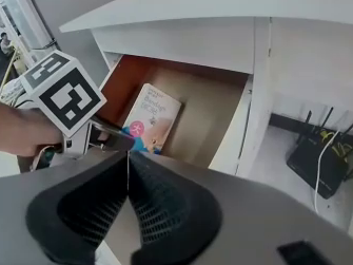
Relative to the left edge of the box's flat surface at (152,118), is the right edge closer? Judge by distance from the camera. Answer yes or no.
no
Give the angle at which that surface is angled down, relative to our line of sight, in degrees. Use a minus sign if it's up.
8
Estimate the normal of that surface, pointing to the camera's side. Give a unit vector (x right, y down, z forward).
[0.51, 0.19, -0.84]
